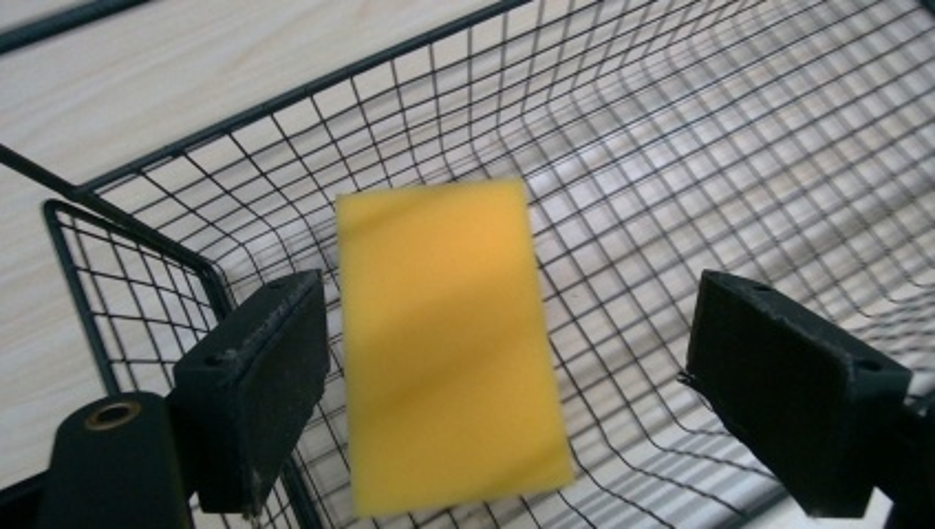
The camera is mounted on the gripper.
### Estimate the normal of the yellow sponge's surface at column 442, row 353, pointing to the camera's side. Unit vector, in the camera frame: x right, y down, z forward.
[0.00, -0.27, -0.96]

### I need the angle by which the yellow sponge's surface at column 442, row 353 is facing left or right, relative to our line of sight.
Left by 3 deg.

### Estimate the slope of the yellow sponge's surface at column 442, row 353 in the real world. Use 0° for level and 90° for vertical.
1 deg.

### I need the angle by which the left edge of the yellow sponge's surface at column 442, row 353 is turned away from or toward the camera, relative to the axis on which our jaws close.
0 deg.

